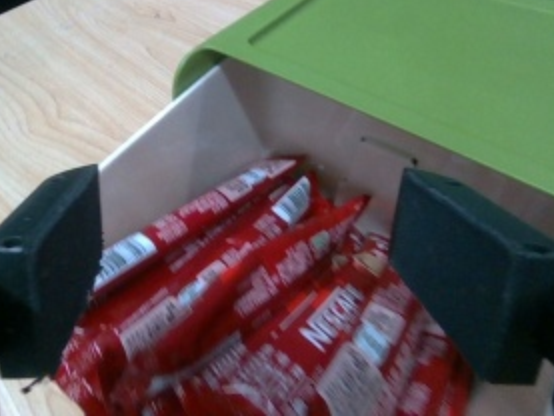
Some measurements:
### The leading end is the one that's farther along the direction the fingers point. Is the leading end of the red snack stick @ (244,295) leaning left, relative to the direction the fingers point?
No

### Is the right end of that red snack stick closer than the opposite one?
No

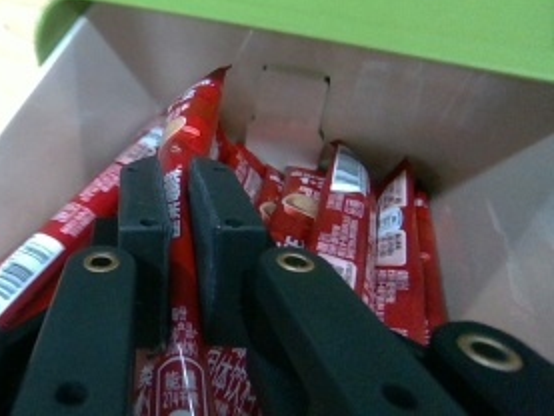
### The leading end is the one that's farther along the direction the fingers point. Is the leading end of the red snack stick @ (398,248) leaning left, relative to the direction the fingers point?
No

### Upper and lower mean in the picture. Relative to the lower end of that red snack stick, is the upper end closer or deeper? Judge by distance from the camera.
Deeper

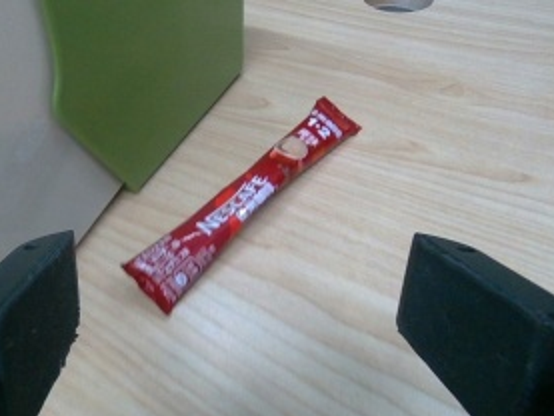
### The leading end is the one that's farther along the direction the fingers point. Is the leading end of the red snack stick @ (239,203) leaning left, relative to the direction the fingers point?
No

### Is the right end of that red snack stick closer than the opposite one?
No

